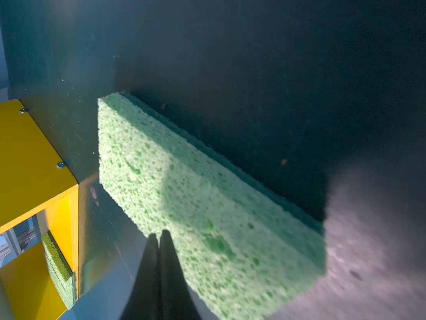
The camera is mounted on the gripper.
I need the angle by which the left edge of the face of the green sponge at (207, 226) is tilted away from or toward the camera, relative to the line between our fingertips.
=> Away from the camera by 42°
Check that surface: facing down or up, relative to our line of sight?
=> Down
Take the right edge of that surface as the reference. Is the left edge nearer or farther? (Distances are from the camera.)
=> Farther
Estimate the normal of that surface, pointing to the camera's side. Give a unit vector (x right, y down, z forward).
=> (-0.44, 0.37, -0.82)
